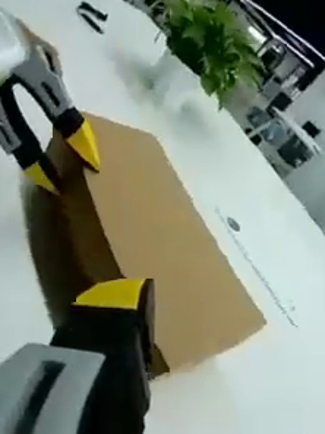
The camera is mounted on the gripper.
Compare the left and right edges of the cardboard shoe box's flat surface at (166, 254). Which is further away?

right

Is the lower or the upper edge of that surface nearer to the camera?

lower

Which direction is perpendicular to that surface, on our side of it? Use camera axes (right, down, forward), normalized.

[0.62, -0.57, -0.54]

